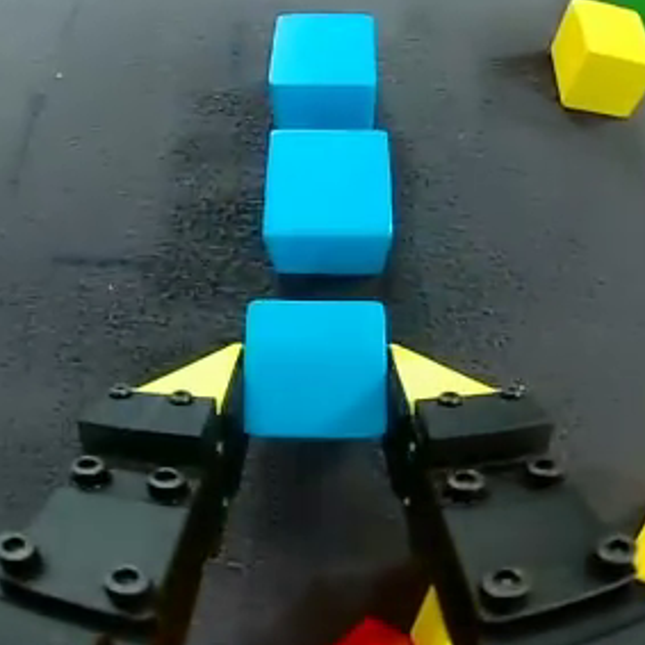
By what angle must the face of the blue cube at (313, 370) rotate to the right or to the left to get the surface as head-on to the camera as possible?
Turn it to the right by 1°.
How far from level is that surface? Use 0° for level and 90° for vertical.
5°.
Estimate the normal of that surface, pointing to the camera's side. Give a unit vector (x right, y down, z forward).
[0.01, -0.13, -0.99]
